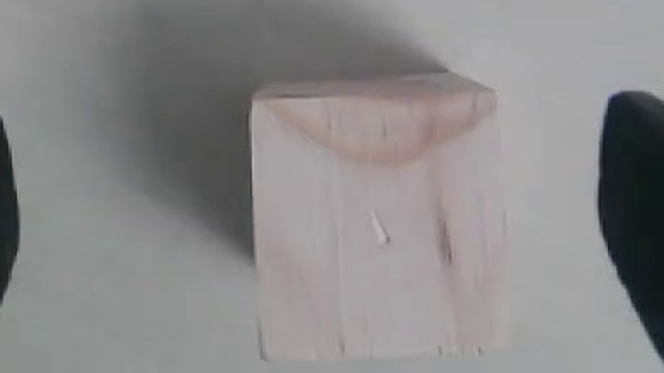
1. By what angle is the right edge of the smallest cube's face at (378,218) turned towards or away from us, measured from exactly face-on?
4° away.
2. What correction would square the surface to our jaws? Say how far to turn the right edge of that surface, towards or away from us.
Turn it 3° away from us.
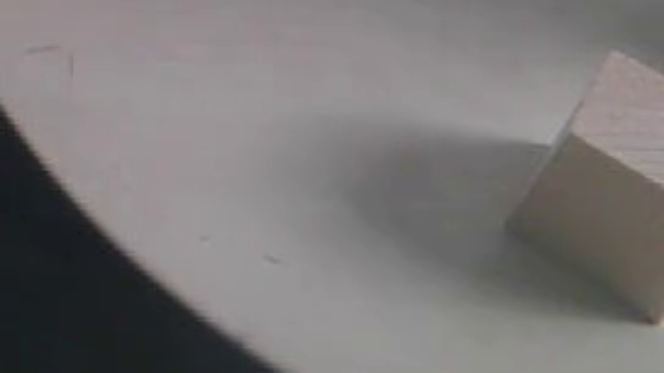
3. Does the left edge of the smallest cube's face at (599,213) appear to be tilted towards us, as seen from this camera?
No.
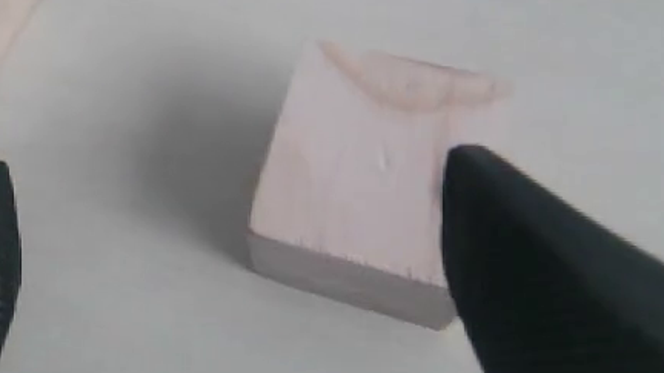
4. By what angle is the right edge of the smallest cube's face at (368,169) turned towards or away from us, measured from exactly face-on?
3° away.
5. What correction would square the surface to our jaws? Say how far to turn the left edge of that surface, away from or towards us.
Turn it 9° towards us.
